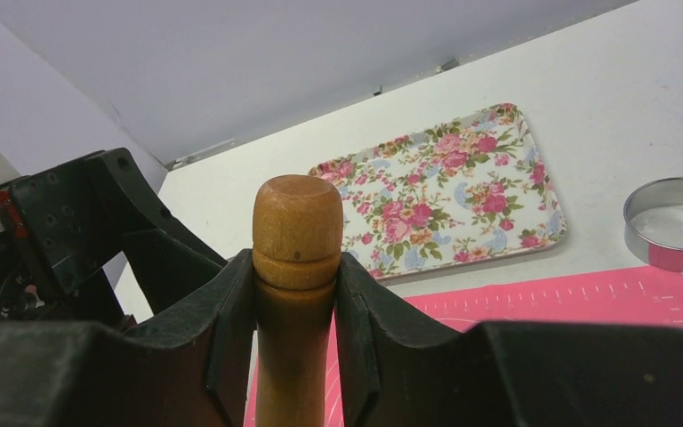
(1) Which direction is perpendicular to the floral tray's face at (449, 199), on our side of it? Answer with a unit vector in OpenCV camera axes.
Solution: [-0.42, -0.58, -0.70]
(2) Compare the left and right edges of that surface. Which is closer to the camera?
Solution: right
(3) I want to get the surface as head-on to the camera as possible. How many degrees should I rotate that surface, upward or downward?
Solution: turn it 38° down
